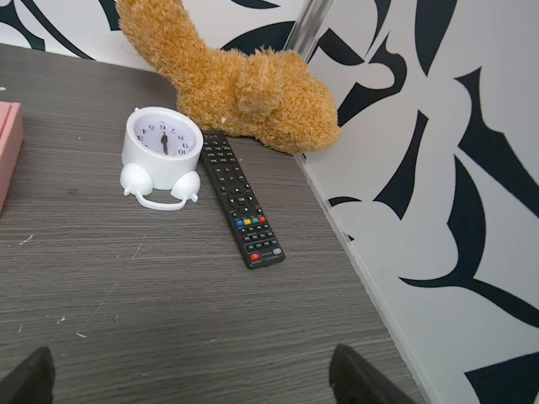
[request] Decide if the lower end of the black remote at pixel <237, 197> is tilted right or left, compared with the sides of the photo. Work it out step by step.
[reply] Ends: lower <269, 267>; upper <205, 130>
Result: Right
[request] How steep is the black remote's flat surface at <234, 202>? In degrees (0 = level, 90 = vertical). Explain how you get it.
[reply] Normal (right, down, forward): x=0.47, y=-0.61, z=-0.64
Up: x=0.42, y=-0.67, z=-0.61
Result: 5 deg
